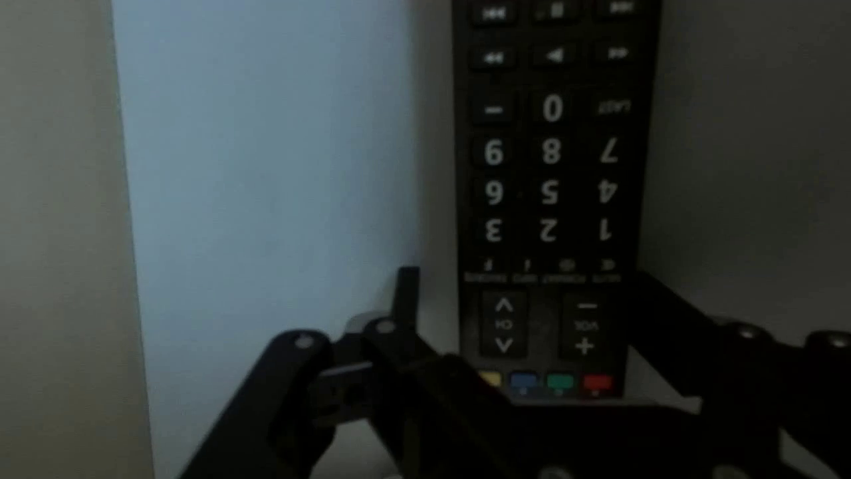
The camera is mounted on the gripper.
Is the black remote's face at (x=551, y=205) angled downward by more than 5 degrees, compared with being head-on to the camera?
yes
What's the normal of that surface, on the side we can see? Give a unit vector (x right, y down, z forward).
(-0.12, 0.29, -0.95)
